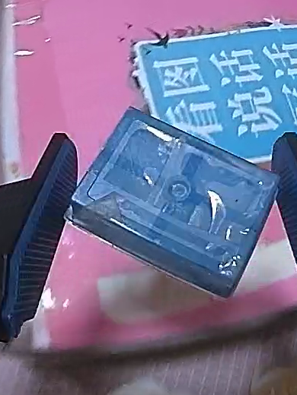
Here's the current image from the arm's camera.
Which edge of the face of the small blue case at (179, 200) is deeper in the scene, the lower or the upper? The upper edge.
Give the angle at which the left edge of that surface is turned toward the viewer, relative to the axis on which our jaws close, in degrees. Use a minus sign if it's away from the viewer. 4
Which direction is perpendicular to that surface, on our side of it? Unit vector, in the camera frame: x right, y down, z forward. (0.04, -0.28, -0.96)
